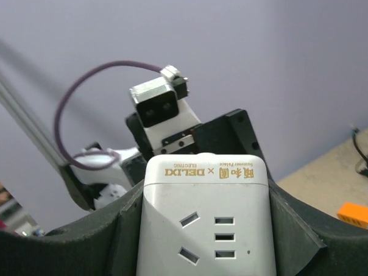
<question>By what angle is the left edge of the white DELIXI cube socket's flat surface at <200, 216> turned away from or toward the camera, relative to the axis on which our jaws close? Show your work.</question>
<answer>Normal (right, down, forward): (-0.05, -0.43, -0.90)
Line between the fingertips: (1.00, 0.00, -0.10)
Result: 2 degrees toward the camera.</answer>
